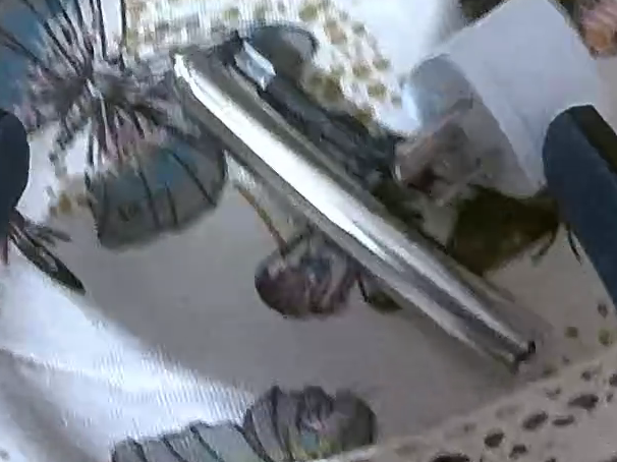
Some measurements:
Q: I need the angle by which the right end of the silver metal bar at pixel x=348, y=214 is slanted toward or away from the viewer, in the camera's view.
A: Toward by 6 degrees.
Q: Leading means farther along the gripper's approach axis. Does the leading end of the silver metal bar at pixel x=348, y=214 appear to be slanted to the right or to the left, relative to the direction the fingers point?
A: Left.
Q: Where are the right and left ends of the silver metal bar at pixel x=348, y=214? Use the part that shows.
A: x=529, y=358 and x=176, y=54
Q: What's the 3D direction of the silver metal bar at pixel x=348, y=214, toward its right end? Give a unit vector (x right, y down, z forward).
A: x=0.72, y=0.68, z=-0.11
